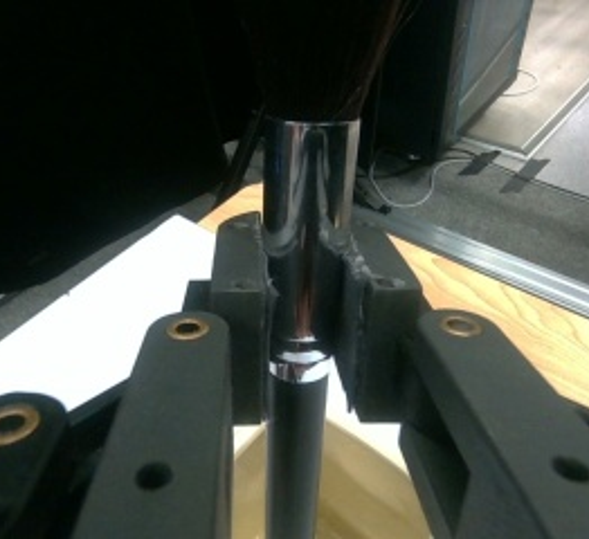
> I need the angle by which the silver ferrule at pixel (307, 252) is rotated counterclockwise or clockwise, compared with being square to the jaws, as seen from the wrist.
CW by 1°
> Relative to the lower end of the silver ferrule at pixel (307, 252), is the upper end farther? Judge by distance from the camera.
no
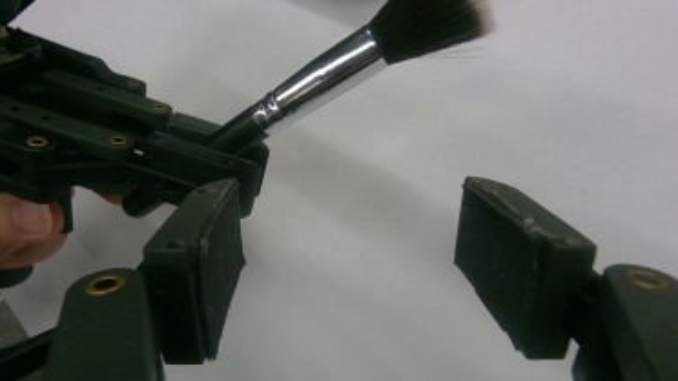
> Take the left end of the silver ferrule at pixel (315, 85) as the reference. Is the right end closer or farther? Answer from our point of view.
closer
